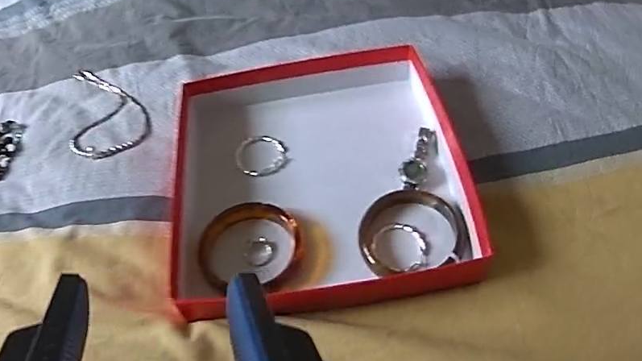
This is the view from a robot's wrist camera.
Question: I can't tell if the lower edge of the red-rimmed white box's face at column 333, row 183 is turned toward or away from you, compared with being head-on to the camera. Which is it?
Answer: toward

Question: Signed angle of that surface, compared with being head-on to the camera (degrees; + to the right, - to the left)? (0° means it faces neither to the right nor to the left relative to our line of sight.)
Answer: -3

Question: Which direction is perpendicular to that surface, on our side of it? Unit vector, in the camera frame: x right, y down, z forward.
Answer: [-0.07, -0.60, -0.80]

